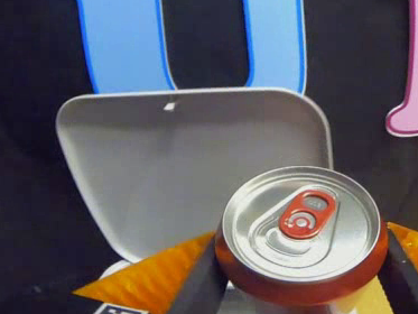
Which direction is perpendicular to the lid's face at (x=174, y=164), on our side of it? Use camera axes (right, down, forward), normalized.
[-0.12, 0.54, -0.83]
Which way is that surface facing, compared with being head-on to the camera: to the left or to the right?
To the left.
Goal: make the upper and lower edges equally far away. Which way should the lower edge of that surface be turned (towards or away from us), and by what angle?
Turn it towards us by 35°.
